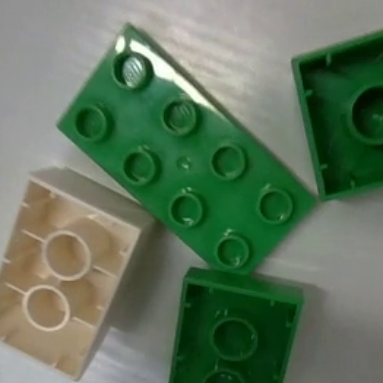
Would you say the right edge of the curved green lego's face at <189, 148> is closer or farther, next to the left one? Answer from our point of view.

Closer.

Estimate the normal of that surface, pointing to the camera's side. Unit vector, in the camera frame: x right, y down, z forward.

[-0.17, 0.09, -0.98]

